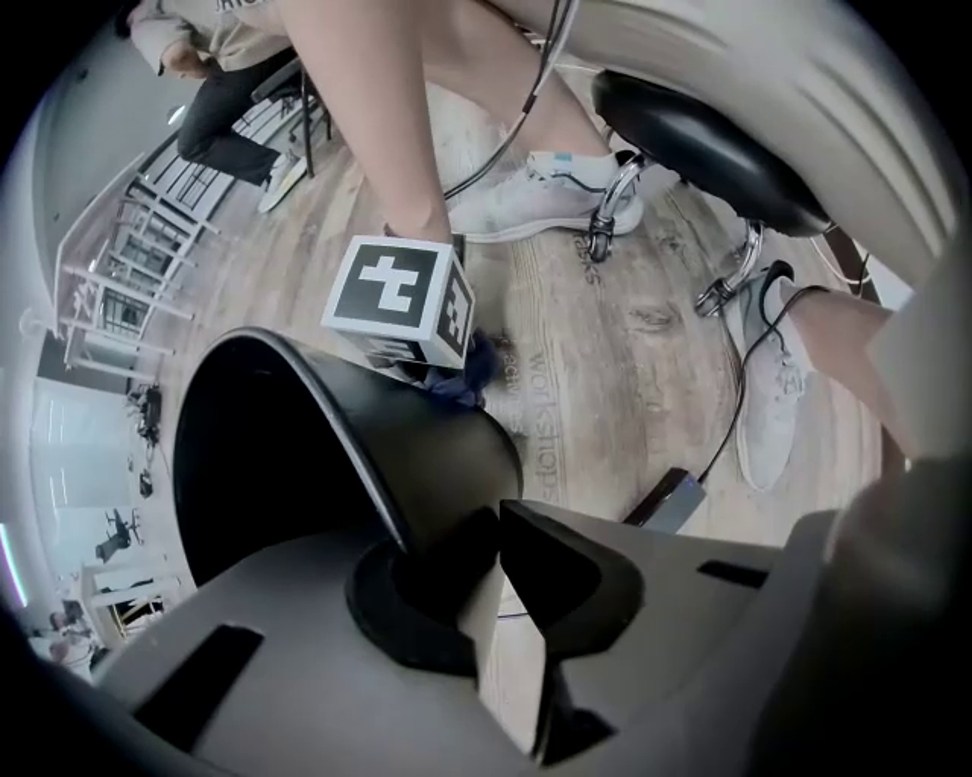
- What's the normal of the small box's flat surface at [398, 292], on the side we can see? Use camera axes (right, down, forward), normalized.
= (0.15, -0.04, -0.99)
